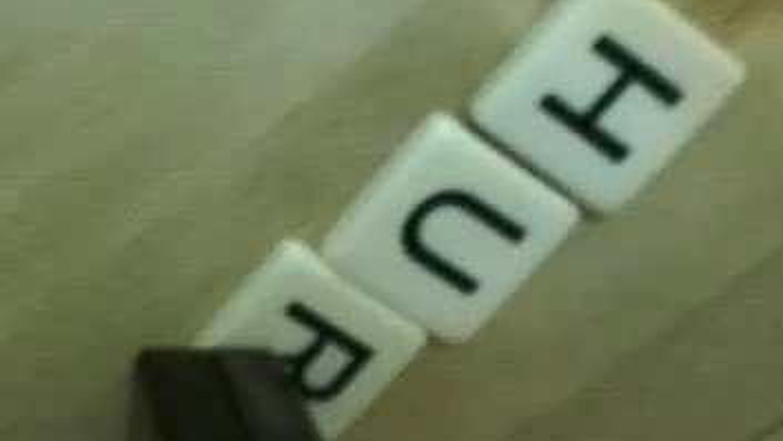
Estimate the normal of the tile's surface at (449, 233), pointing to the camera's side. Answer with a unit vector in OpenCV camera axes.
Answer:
x=0.21, y=0.43, z=-0.88
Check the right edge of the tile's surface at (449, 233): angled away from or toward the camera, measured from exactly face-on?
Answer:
away
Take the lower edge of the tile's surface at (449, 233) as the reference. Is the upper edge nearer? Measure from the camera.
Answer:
yes
